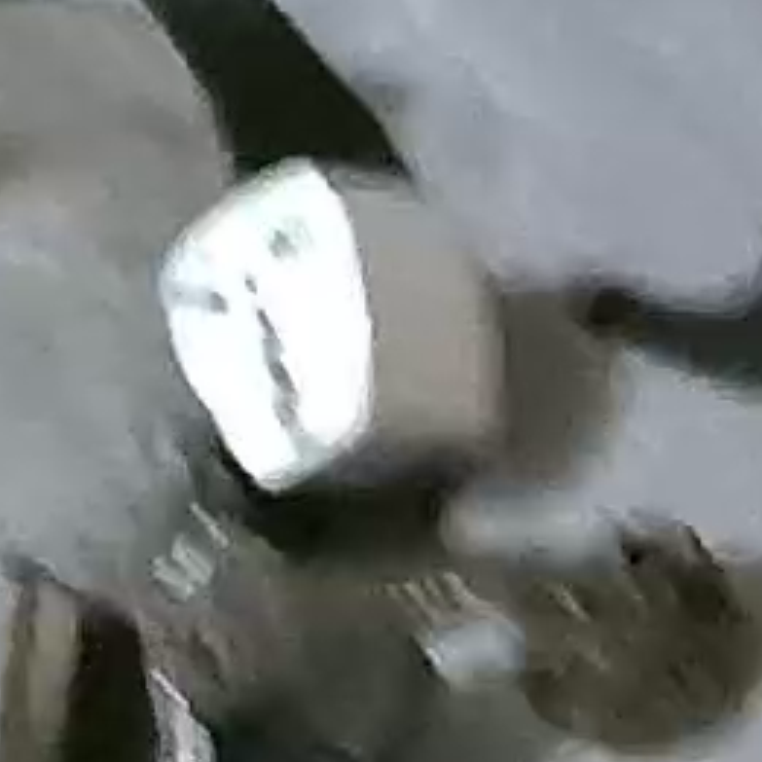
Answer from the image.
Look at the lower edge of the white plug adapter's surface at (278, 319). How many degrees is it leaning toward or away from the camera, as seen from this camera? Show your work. Normal (right, down, forward): (-0.67, -0.05, -0.74)
Result: Toward the camera by 6°.
